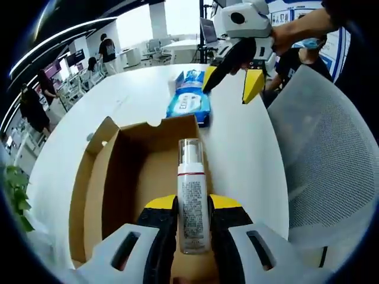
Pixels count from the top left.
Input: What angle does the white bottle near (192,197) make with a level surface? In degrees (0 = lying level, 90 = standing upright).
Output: 6 degrees
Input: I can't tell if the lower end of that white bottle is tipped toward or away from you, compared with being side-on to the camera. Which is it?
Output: toward me
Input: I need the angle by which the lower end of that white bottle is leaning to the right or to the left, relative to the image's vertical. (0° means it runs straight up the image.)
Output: 3 degrees to the right
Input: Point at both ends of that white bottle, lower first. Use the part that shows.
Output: (196,253) and (189,139)
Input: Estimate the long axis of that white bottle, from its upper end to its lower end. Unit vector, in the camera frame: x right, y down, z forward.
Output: [0.04, 0.83, -0.55]
